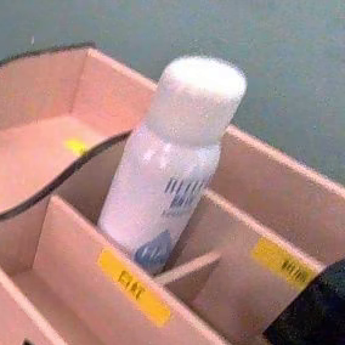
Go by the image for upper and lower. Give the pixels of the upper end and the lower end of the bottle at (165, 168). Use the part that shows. (215, 58) and (123, 262)
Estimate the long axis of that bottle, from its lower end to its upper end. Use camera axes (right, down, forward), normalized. x=0.34, y=-0.86, z=-0.38
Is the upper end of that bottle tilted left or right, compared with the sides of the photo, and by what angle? Right by 24 deg.
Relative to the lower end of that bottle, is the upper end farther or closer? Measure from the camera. Closer.
